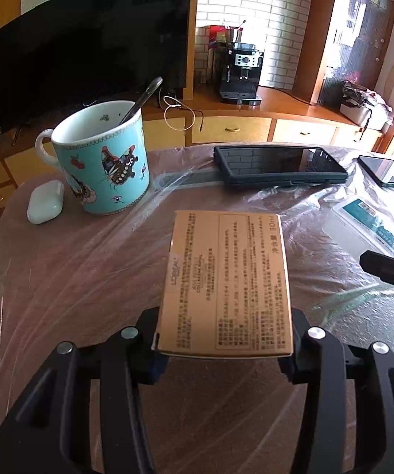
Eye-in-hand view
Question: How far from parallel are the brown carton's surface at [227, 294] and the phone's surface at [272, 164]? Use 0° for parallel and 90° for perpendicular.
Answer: 9 degrees

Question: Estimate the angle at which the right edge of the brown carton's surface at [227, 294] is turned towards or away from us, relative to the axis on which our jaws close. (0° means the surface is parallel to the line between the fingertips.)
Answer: 2 degrees towards

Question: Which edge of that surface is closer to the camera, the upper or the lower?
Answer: lower

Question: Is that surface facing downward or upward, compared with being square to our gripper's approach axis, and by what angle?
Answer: 46 degrees up

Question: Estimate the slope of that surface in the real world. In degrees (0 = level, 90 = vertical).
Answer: 8 degrees

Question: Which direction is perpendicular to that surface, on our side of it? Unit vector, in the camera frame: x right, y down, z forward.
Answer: [-0.11, -0.50, -0.86]

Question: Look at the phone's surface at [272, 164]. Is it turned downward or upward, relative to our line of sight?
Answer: up

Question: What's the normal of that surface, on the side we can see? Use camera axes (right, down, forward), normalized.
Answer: [0.00, -0.60, -0.80]

